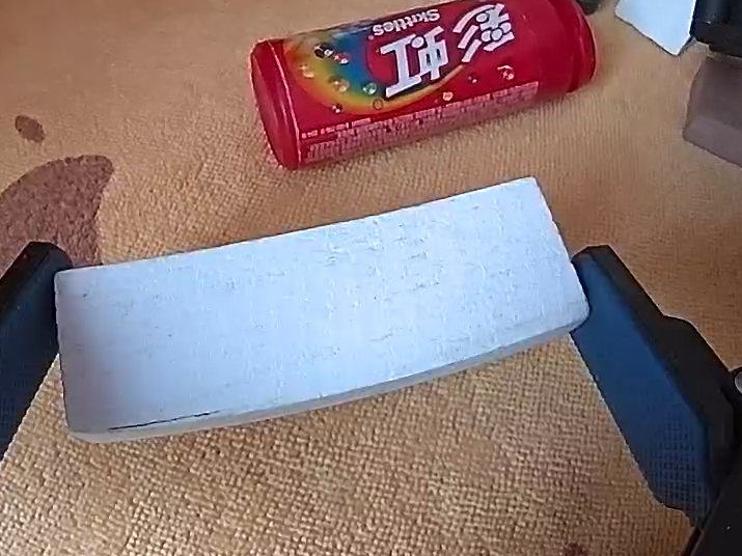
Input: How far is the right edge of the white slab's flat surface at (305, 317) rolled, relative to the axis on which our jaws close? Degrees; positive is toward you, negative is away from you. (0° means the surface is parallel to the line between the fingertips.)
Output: 0
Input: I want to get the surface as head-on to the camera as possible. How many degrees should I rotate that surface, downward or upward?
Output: turn it 15° down
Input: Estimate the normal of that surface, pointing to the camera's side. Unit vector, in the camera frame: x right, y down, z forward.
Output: x=0.09, y=-0.32, z=-0.94
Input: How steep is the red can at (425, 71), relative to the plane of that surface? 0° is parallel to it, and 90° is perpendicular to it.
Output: 2°
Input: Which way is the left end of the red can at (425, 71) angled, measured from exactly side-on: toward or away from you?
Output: toward
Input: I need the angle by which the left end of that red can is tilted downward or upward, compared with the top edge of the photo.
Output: 14° down
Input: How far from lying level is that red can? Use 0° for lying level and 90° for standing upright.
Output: 0°
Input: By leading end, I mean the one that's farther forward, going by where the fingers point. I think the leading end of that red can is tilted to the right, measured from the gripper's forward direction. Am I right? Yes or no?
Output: yes
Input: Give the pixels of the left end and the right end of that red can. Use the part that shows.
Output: (258, 112) and (590, 28)
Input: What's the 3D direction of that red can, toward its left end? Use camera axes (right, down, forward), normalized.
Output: x=-0.93, y=0.30, z=-0.23
